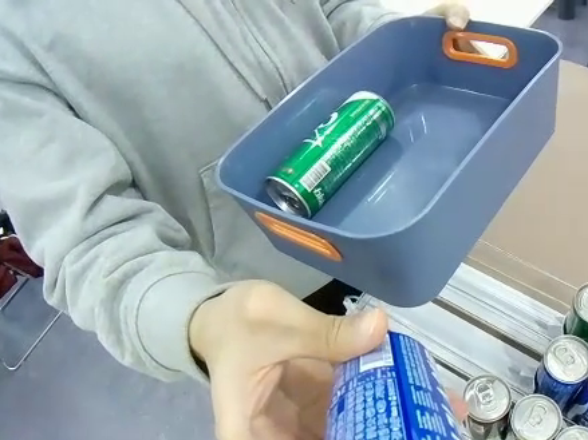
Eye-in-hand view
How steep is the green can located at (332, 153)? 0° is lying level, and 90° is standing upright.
2 deg
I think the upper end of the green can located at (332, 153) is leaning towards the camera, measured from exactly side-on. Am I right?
No
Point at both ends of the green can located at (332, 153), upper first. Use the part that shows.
(384, 100) and (281, 208)
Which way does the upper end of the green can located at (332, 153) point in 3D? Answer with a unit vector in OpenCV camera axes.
(0.62, -0.71, 0.33)
